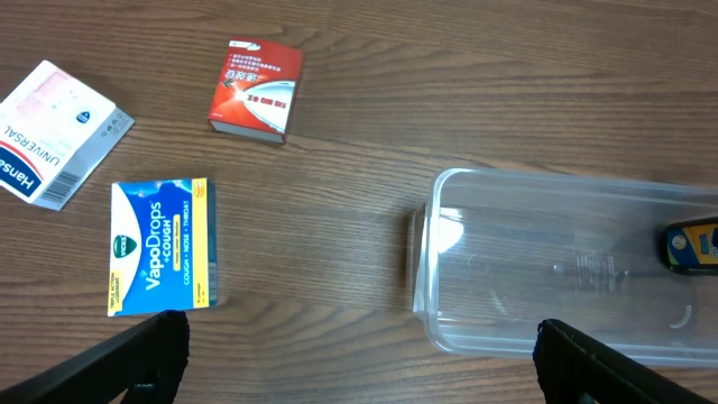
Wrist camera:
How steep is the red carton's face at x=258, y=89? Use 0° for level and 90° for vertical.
3 degrees

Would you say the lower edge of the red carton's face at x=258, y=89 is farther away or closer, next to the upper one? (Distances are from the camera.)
closer

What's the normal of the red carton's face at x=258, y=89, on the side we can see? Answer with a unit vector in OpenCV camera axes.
(0.11, -0.14, -0.98)

